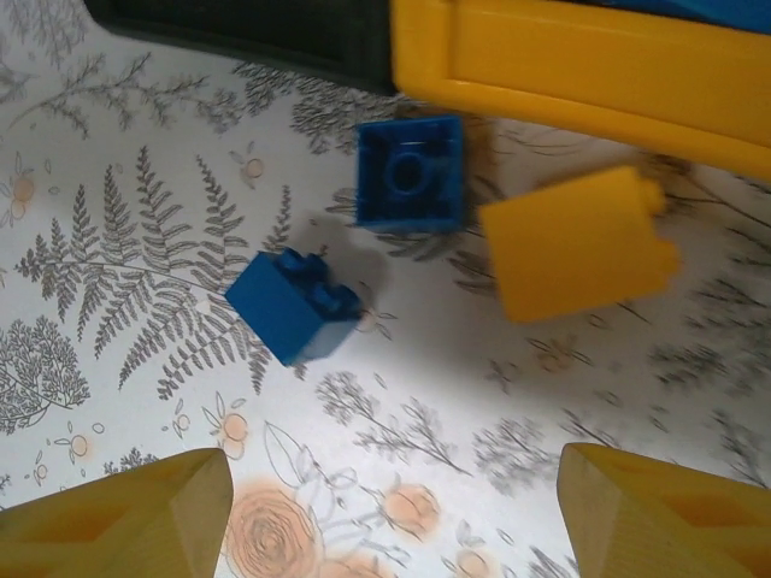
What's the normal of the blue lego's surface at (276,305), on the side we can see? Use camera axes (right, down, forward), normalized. x=-0.24, y=-0.07, z=-0.97
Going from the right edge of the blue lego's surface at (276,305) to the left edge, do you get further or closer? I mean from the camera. Further
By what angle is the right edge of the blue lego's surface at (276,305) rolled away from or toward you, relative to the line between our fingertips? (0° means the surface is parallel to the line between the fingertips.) 14 degrees toward
